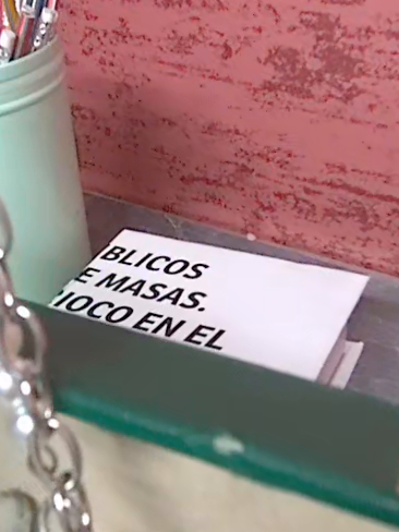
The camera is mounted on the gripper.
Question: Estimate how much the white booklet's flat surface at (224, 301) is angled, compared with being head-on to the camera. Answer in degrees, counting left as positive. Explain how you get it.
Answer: Normal (right, down, forward): (-0.08, -0.85, -0.53)
Result: 6

